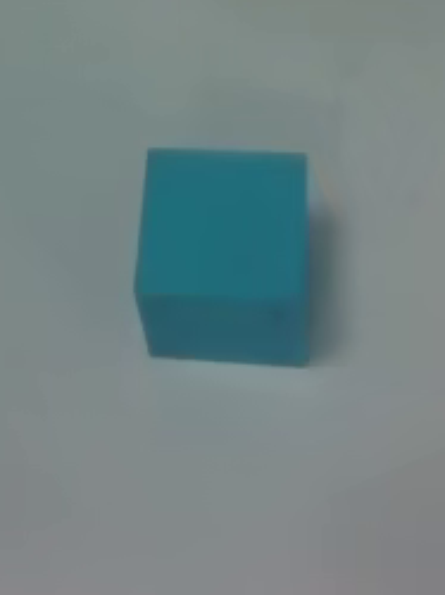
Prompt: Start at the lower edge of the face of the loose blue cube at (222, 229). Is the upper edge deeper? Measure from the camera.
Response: Yep

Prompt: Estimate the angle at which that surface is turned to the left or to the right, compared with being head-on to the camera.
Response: 4 degrees to the left

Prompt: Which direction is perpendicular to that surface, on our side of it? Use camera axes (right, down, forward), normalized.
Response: (-0.05, -0.45, -0.89)

